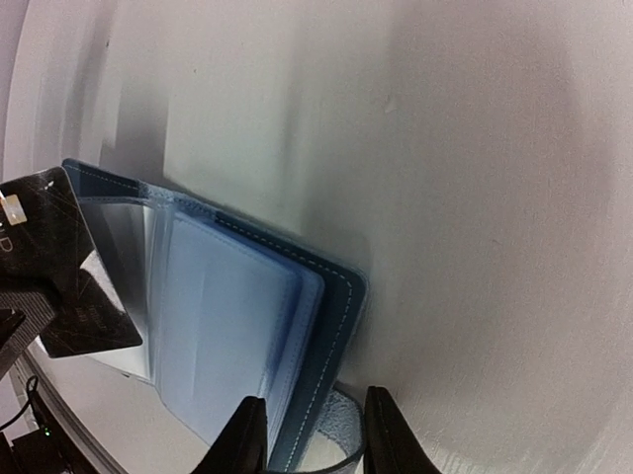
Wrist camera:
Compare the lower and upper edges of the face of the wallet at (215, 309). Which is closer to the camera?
Upper.
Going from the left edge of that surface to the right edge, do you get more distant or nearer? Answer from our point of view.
Nearer.
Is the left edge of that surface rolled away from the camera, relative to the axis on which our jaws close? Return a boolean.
True
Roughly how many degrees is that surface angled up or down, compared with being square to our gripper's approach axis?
21° up.
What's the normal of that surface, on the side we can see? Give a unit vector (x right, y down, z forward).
x=-0.50, y=0.09, z=-0.86
